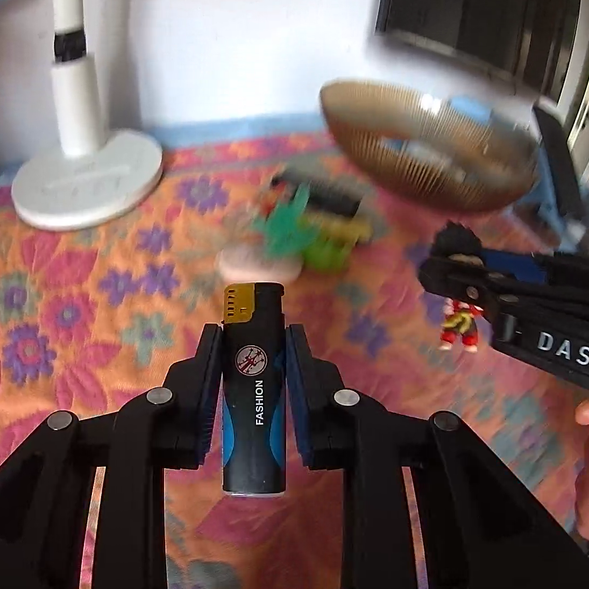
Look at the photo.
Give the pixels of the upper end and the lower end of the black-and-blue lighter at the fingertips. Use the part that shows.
[257, 282] and [254, 497]
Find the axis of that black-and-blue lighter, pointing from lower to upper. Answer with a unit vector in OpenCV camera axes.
[-0.05, -0.90, 0.44]
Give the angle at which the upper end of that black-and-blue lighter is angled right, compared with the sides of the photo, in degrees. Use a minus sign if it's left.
1
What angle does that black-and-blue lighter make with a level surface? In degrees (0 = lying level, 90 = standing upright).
12 degrees
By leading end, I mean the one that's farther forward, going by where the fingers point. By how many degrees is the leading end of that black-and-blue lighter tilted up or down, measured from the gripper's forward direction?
40 degrees up
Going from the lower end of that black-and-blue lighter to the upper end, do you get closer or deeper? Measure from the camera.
deeper
